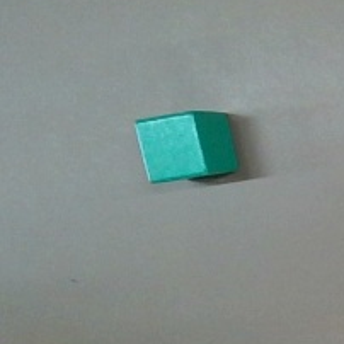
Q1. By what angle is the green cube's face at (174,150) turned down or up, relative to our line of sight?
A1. down by 2°

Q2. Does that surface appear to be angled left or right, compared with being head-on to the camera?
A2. left

